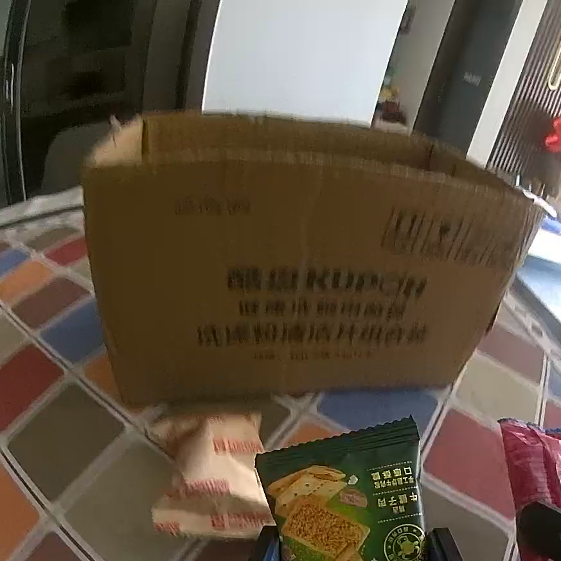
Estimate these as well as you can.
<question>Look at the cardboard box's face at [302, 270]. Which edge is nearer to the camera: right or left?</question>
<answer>the left edge</answer>
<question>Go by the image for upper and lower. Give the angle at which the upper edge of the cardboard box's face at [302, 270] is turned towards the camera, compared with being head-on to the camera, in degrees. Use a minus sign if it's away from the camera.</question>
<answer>32</answer>
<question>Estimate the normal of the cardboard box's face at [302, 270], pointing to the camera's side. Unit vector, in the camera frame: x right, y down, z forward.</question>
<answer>(0.12, 0.55, -0.83)</answer>
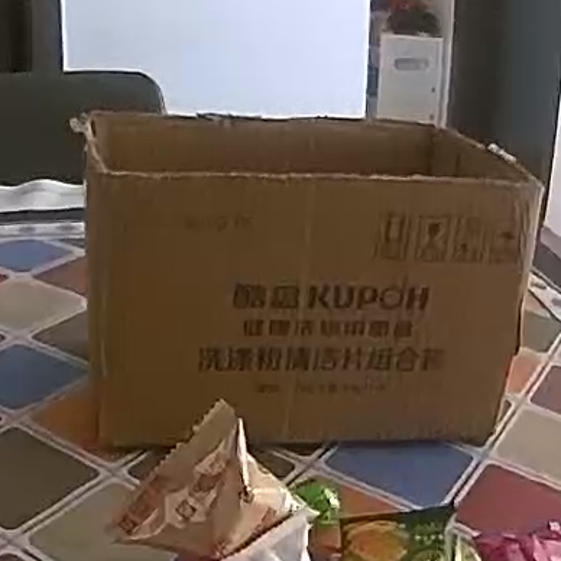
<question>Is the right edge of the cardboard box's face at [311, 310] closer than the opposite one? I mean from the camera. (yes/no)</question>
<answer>no</answer>
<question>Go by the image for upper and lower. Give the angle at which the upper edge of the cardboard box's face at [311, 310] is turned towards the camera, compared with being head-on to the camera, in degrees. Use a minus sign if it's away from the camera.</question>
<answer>26</answer>
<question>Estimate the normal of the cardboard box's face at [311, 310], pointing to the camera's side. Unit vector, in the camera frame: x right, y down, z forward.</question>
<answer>(0.20, 0.39, -0.90)</answer>
